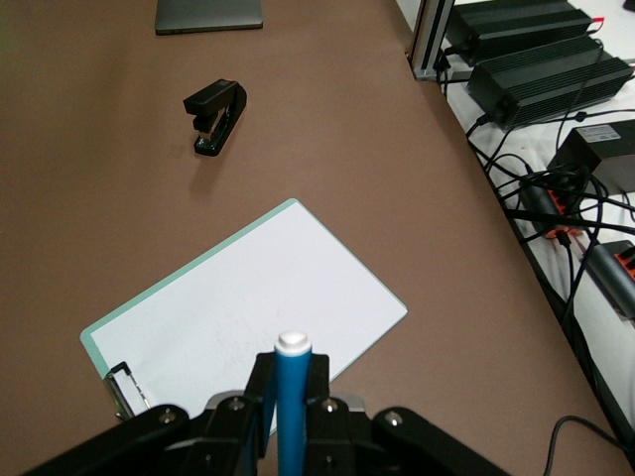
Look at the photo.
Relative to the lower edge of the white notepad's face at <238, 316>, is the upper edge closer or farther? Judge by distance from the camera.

farther

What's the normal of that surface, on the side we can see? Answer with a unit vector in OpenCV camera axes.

(0.03, -0.54, -0.84)

